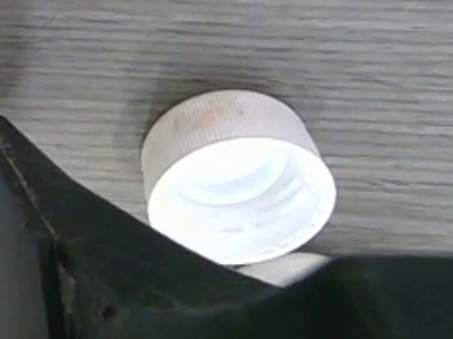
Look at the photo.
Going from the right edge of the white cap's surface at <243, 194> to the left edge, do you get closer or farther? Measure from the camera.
Closer.
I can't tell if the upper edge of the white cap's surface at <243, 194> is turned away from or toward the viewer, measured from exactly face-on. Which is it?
Toward the viewer.
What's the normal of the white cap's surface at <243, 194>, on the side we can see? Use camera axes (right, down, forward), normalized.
(0.14, 0.68, -0.72)
